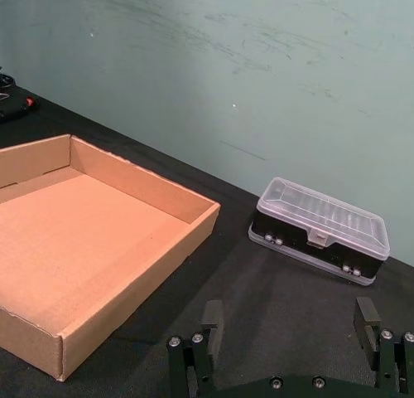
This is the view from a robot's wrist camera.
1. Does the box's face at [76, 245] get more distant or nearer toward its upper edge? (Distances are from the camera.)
More distant.
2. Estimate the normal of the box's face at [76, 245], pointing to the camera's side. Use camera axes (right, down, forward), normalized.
(0.23, -0.84, -0.49)
